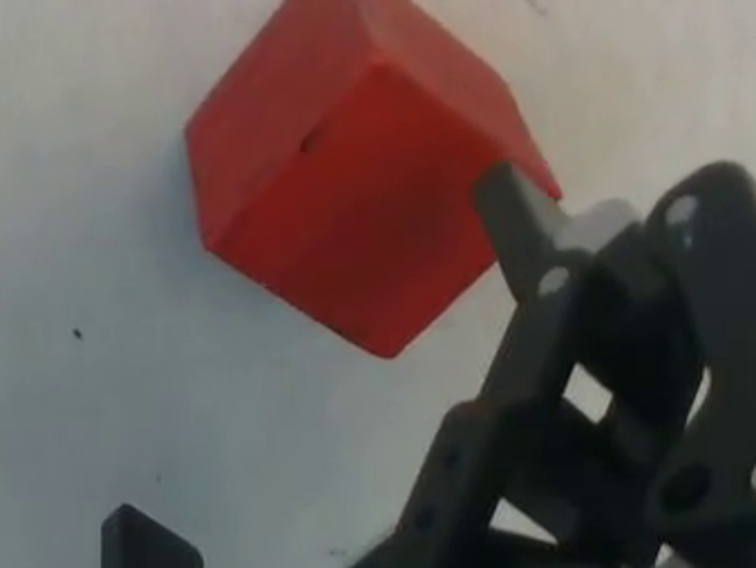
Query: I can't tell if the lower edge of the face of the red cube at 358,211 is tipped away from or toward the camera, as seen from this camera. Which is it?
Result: away
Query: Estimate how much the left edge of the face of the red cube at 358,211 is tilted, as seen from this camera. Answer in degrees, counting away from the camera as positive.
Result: -9
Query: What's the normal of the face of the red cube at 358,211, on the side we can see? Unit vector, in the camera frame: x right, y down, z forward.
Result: [0.15, 0.57, -0.81]
